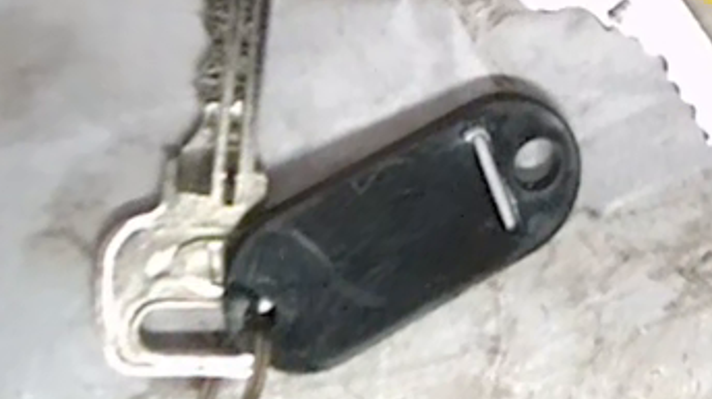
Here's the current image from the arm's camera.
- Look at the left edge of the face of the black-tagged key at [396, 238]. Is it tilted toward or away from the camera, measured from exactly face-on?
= Toward
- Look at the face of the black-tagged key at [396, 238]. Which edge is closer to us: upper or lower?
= Upper
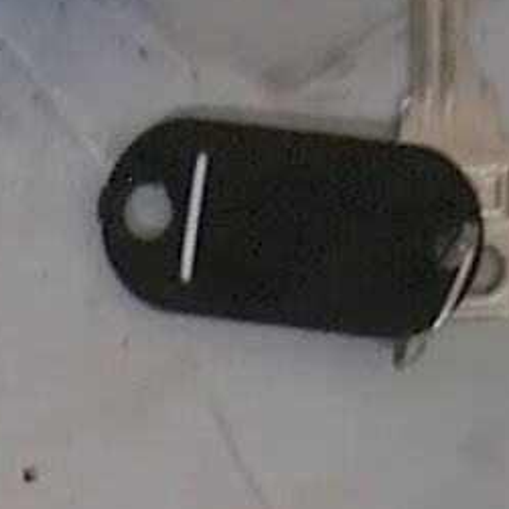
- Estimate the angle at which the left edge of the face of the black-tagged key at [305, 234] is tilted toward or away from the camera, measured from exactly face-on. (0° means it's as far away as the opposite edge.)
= Toward by 8 degrees
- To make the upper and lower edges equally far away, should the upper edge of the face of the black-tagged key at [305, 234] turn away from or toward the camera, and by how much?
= Turn it toward the camera by 12 degrees
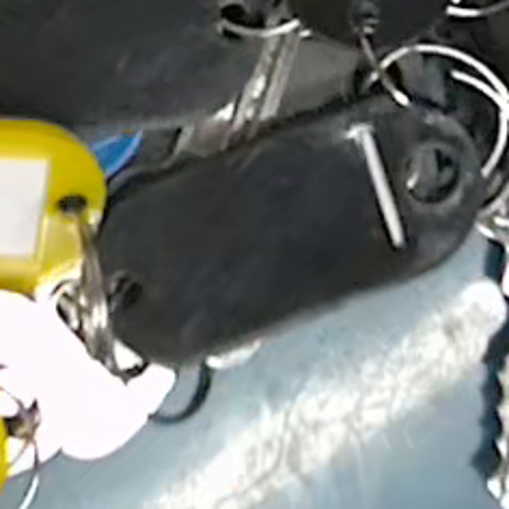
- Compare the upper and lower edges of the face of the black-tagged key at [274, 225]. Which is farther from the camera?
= Lower
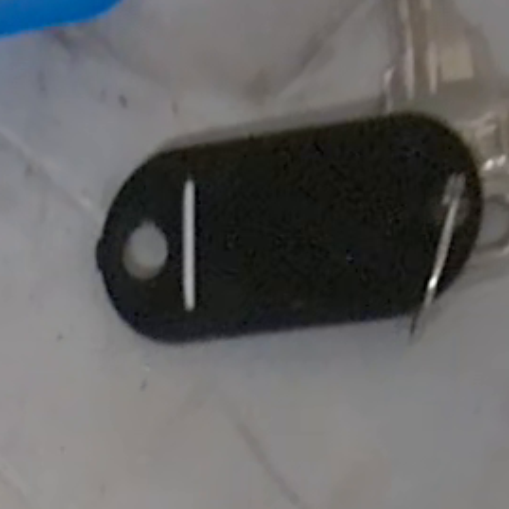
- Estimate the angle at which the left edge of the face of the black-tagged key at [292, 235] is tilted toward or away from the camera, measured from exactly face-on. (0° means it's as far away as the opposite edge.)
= Away by 6 degrees
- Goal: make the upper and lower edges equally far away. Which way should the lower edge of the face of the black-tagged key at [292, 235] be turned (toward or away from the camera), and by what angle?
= Turn it away from the camera by 17 degrees
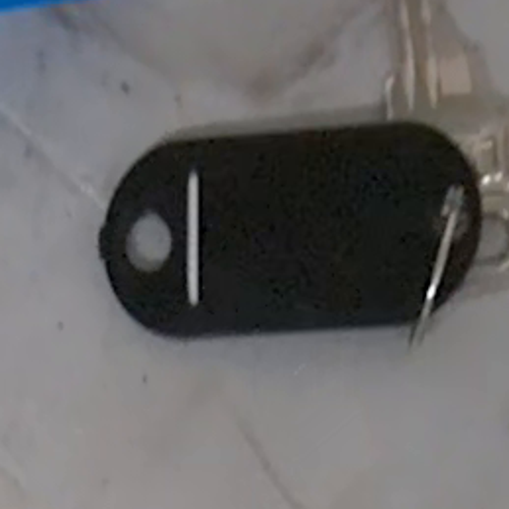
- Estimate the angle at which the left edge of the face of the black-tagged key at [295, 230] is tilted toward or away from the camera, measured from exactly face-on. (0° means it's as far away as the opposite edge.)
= Away by 6 degrees
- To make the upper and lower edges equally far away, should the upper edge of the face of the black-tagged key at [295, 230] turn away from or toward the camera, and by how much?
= Turn it toward the camera by 18 degrees
